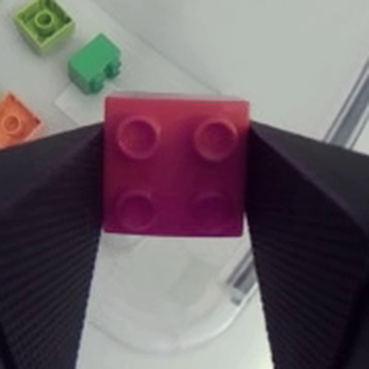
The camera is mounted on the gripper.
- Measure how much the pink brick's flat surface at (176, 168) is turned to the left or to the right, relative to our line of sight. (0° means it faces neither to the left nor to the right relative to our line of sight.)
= 0°
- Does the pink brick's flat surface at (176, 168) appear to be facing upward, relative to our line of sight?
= no
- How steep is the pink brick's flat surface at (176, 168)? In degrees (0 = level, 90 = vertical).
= 27°
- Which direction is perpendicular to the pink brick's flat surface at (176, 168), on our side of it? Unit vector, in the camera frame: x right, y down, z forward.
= (0.01, 0.29, -0.96)
